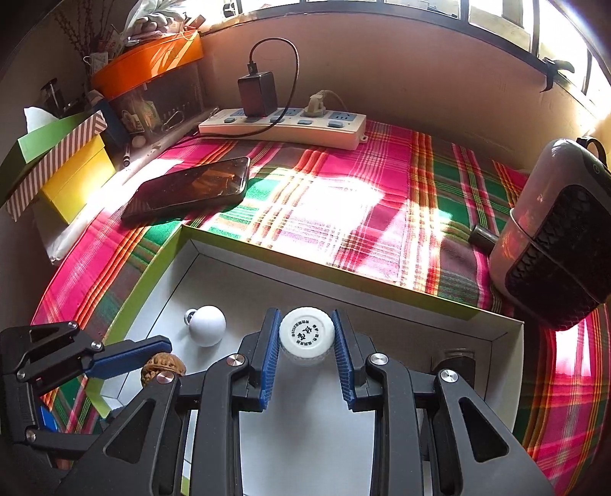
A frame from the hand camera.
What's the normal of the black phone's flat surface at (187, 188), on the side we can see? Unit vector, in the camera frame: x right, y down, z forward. x=-0.07, y=-0.60, z=-0.79
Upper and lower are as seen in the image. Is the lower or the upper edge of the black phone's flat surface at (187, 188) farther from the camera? Upper.
